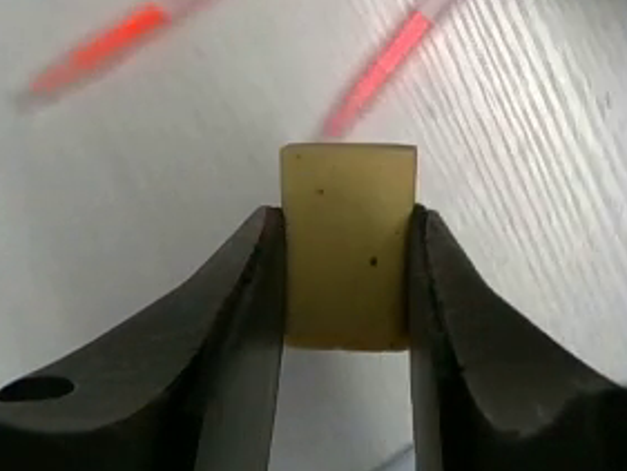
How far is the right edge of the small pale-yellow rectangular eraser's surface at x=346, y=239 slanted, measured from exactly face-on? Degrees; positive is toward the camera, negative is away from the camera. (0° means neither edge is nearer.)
2
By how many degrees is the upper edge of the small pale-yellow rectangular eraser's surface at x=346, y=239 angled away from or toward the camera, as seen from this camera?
toward by 4°
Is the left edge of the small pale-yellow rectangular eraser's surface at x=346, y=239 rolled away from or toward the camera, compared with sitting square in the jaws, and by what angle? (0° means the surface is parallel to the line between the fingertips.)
toward by 1°
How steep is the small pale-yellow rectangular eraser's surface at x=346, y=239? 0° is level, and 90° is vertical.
1°
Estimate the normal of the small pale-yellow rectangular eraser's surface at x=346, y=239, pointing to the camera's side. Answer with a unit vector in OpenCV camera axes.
(-0.07, 0.06, -1.00)
